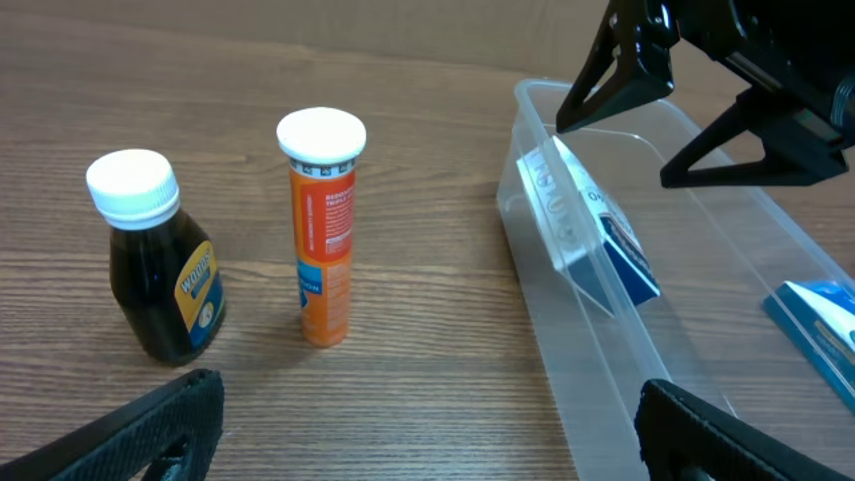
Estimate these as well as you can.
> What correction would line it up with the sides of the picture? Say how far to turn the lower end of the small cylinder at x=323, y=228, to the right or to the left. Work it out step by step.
Ends: lower x=327, y=346; upper x=320, y=107
Result: turn it left by 2 deg
